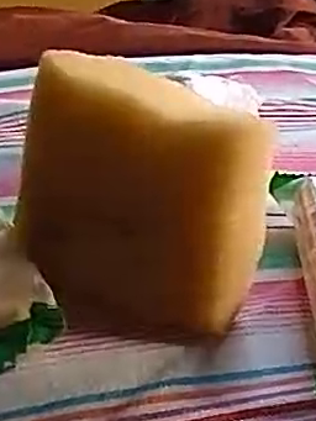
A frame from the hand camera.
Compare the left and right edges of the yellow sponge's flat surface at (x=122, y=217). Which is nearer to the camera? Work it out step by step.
Normal (right, down, forward): (-0.46, 0.32, -0.83)
Result: the right edge
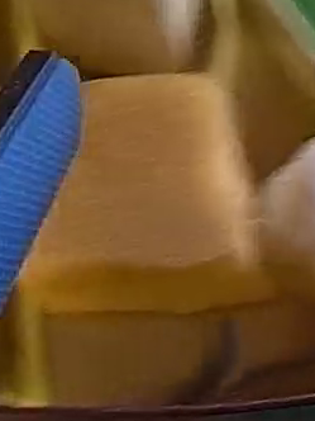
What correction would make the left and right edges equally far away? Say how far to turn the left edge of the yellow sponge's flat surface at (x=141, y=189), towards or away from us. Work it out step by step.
Normal (right, down, forward): (-0.13, -0.31, -0.94)
Result: turn it towards us by 9°
